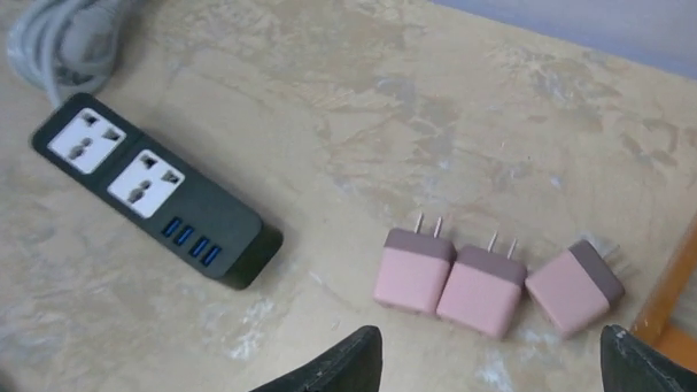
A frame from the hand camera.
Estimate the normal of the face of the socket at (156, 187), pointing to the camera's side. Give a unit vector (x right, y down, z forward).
(-0.25, -0.36, -0.90)
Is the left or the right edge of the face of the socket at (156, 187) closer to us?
The right edge.
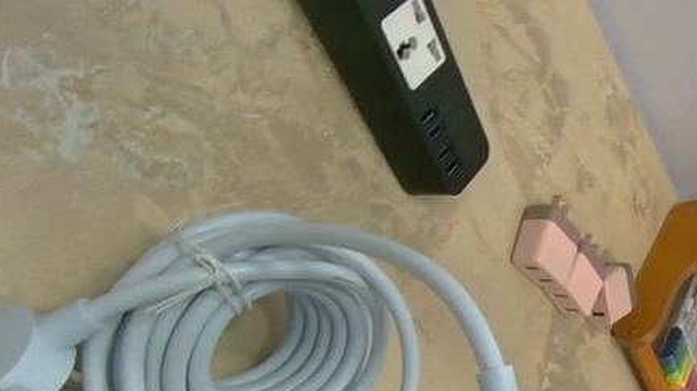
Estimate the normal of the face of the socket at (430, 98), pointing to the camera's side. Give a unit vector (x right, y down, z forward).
(0.68, 0.02, -0.74)
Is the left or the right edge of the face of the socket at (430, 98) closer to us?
The left edge.
